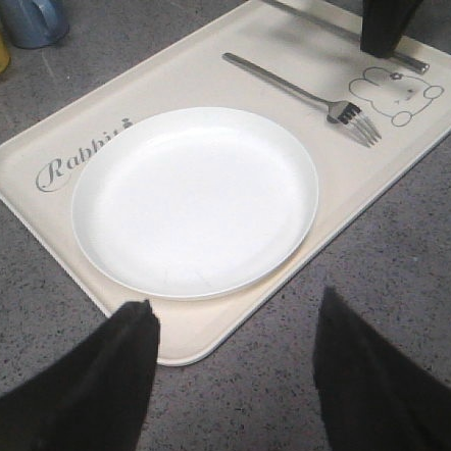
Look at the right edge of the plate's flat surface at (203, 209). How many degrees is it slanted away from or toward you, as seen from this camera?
toward me by 9 degrees

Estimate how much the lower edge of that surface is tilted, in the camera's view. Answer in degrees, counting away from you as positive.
-39

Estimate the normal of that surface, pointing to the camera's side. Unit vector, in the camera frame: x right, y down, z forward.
(-0.09, -0.59, -0.80)

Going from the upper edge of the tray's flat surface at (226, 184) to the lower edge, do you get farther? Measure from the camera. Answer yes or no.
no

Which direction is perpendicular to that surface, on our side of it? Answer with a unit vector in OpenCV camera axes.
(-0.08, -0.62, -0.78)

